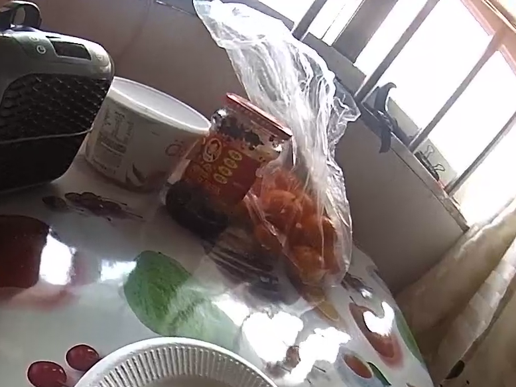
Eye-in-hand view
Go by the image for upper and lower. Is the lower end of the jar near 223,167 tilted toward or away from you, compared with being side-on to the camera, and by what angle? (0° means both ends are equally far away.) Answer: 15 degrees away
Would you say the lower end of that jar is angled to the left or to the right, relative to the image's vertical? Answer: left
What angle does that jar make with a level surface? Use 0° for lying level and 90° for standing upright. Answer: 88 degrees
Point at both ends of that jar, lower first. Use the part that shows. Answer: 184,226 and 261,109
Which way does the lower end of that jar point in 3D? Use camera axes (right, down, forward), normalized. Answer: x=-0.58, y=0.78, z=0.25
